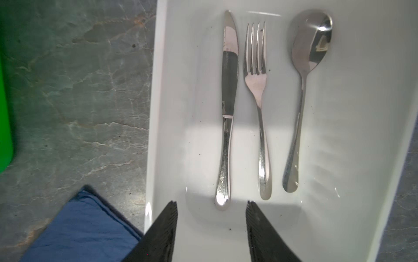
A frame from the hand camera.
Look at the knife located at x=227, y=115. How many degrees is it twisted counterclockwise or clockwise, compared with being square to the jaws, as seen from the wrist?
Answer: 2° clockwise
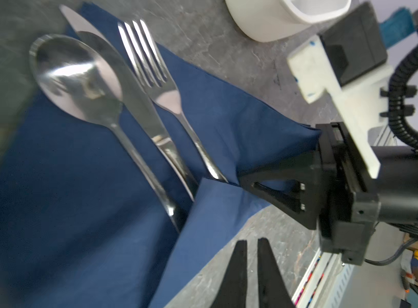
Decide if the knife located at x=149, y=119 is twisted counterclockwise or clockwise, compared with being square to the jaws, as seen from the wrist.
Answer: counterclockwise
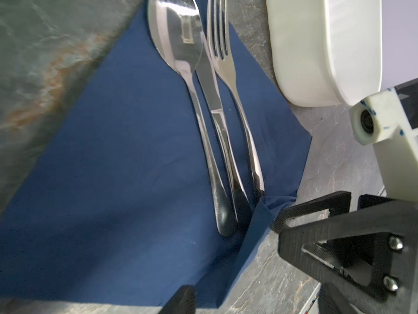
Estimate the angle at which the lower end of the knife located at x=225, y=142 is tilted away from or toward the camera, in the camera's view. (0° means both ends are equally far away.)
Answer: 6° away
